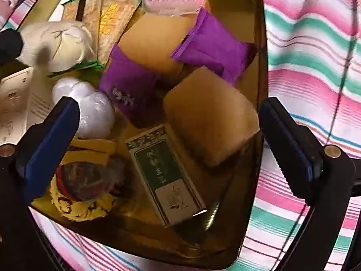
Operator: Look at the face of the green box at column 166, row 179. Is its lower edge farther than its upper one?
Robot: no
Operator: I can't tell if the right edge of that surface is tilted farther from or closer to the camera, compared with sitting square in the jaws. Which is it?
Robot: closer
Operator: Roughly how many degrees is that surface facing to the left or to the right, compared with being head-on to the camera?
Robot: 12 degrees left
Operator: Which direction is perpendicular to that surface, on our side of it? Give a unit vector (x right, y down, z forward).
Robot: x=-0.16, y=-0.32, z=-0.93
